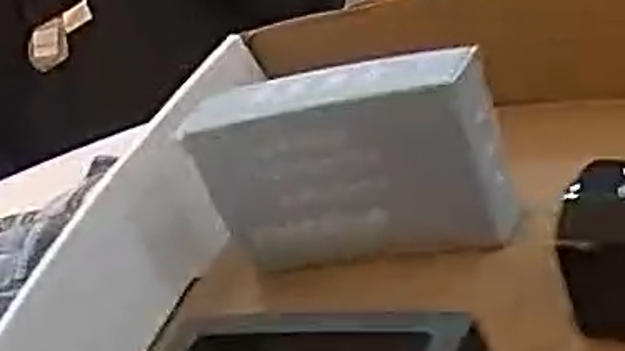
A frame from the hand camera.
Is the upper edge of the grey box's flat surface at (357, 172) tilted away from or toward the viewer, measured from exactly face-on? toward
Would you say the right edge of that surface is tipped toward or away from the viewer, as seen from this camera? toward
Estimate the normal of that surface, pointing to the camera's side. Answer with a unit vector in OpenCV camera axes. (-0.30, 0.58, -0.76)
